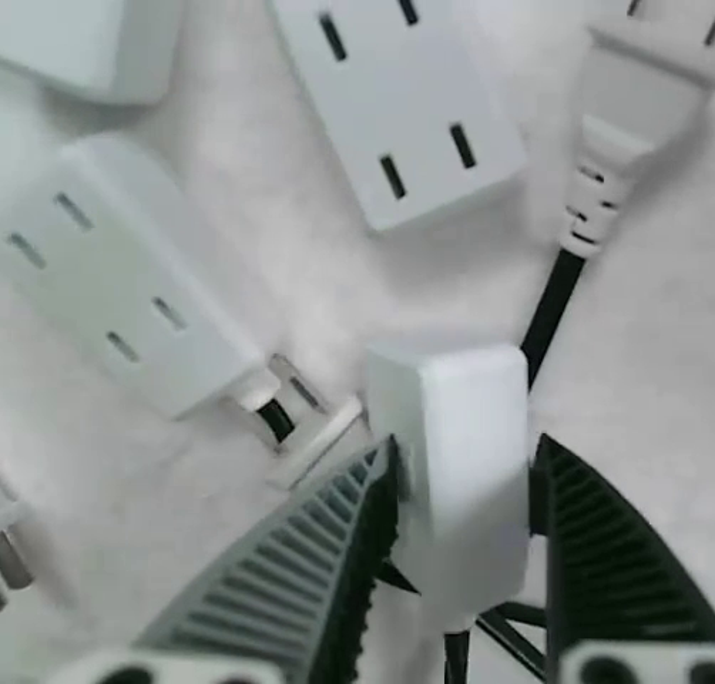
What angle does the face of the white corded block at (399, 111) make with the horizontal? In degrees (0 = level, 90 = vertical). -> 3°
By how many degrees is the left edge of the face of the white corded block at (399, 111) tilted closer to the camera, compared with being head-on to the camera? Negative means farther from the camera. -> -2
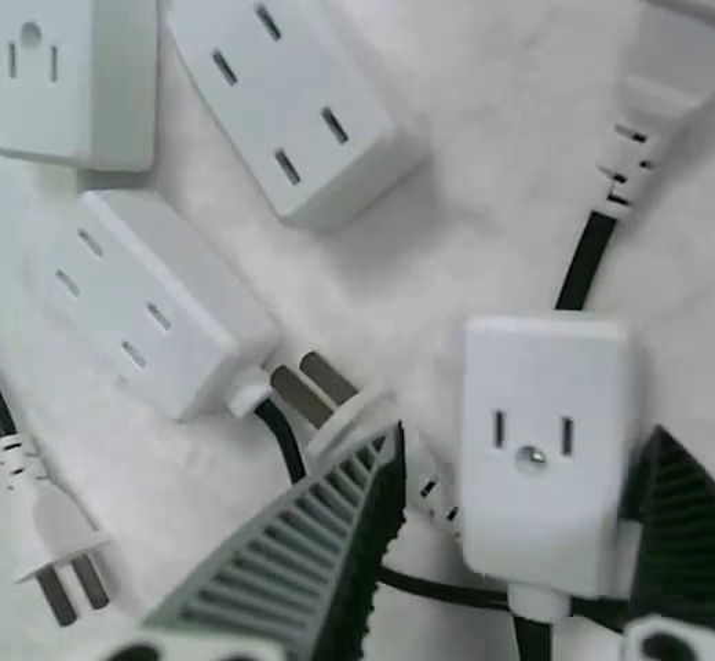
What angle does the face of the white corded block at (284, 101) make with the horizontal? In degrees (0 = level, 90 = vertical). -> 2°
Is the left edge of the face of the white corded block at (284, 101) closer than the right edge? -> No
